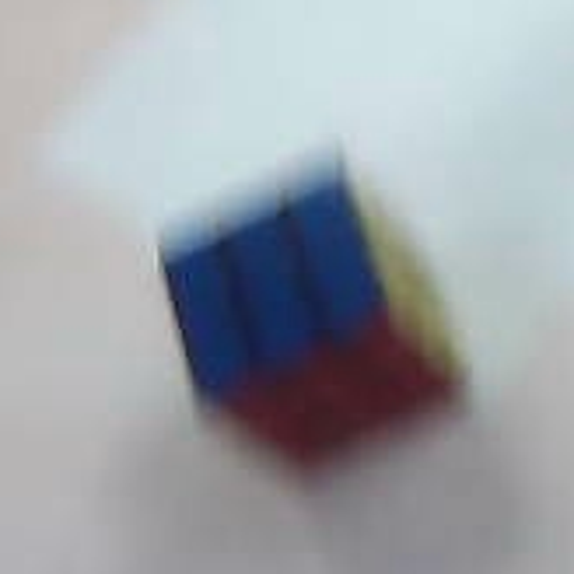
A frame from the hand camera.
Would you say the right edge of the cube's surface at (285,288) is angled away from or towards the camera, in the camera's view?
Towards the camera

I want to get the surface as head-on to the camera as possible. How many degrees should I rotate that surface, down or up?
Turn it 31 degrees down

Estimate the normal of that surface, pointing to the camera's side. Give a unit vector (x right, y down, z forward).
x=-0.46, y=-0.46, z=-0.76

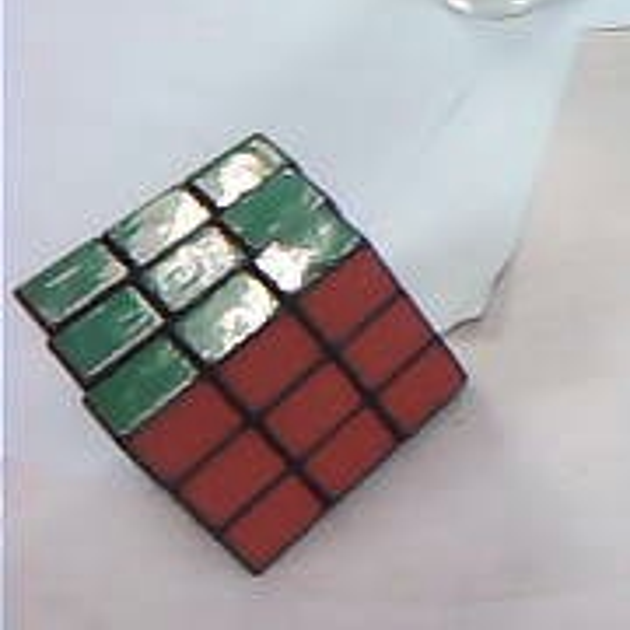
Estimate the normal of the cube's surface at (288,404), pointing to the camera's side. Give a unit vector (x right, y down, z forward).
x=0.40, y=0.46, z=-0.79

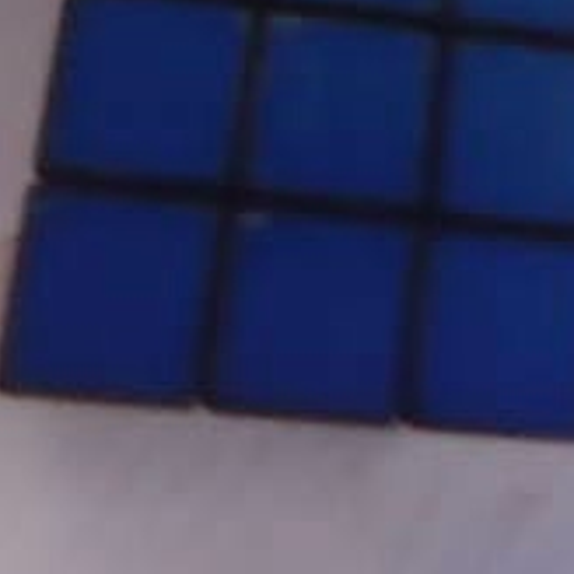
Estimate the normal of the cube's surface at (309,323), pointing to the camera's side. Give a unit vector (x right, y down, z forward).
x=0.06, y=0.04, z=-1.00

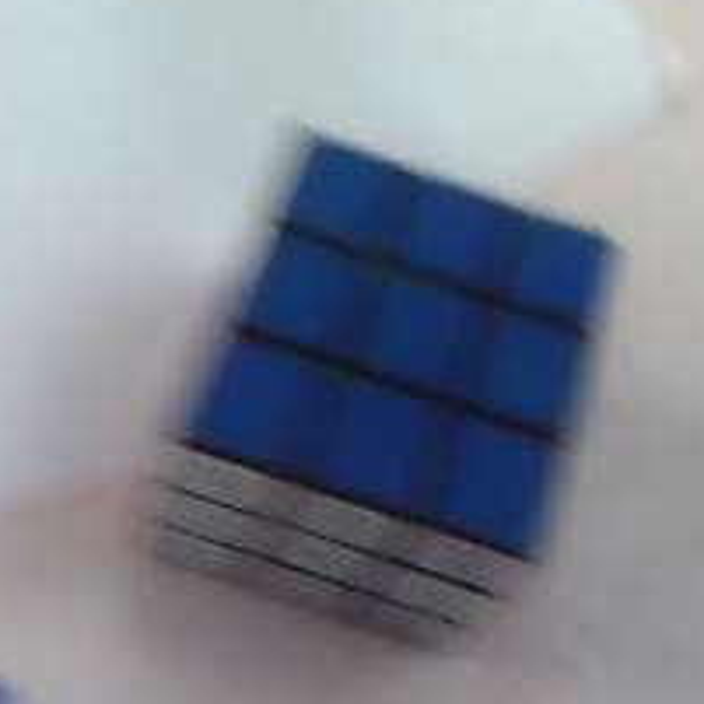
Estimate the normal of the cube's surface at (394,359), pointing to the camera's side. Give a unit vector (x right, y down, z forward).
x=0.14, y=-0.40, z=-0.91

